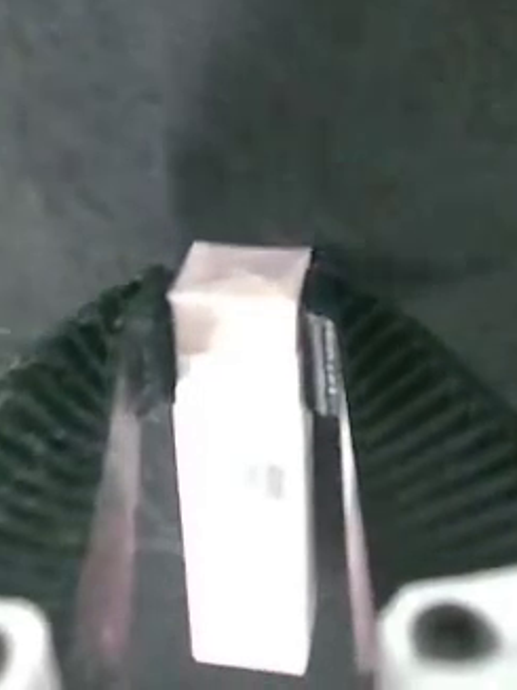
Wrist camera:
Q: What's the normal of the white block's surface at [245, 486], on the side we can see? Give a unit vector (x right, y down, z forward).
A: (-0.17, 0.59, -0.79)
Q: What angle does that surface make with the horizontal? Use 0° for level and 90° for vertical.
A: 6 degrees
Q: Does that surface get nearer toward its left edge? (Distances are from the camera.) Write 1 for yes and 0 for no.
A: 0
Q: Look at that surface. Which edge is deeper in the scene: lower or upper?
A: Lower
